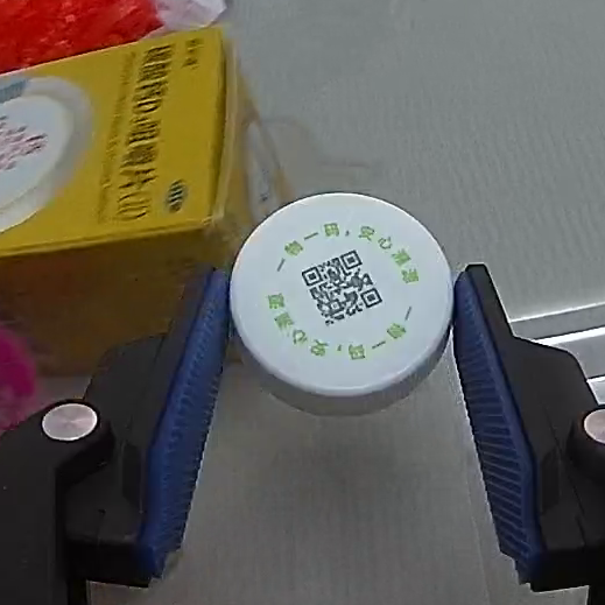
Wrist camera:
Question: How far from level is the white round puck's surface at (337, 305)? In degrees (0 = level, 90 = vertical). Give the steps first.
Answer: Normal (right, down, forward): x=-0.02, y=-0.37, z=-0.93
Up: x=-0.23, y=-0.46, z=-0.86
Result: 13 deg

